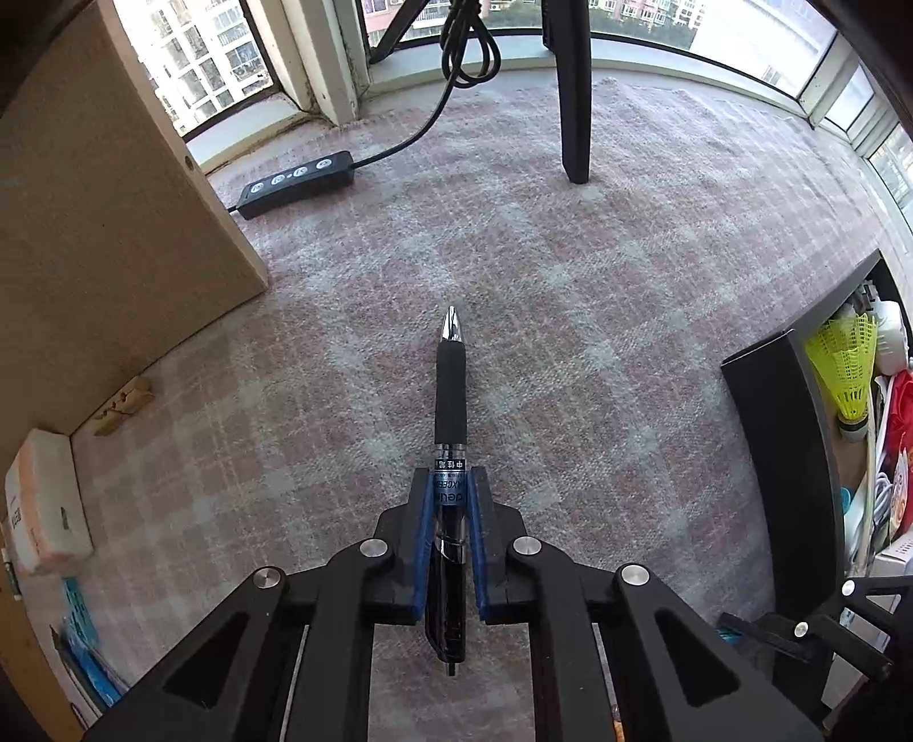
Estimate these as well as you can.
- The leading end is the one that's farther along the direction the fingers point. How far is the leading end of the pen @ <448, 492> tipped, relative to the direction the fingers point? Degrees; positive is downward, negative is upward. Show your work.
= Ends: upper <452, 306>; lower <444, 675>
Axis, lower to upper (right, down, forward): (0.02, -0.93, 0.36)
Fingers: (-0.02, -0.22, 0.97)
Result: -56
